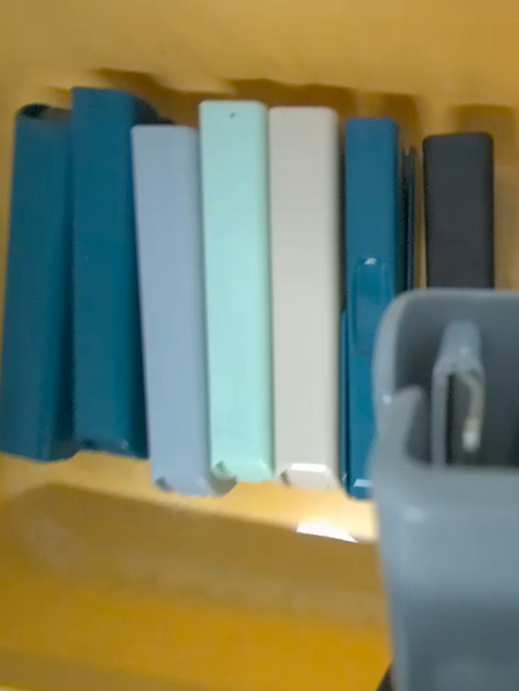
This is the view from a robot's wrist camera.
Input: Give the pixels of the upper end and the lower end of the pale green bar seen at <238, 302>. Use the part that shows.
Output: <232, 97> and <243, 483>
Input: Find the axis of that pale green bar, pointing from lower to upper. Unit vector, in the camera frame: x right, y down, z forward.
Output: [0.00, -1.00, -0.03]
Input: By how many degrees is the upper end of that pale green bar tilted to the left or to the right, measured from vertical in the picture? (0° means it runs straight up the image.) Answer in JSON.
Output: {"direction": "left", "degrees": 2}
